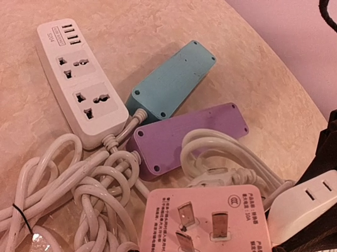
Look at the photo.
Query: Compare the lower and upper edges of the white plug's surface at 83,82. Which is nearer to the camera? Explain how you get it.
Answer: Normal (right, down, forward): x=0.40, y=-0.49, z=-0.78
Result: Lower.
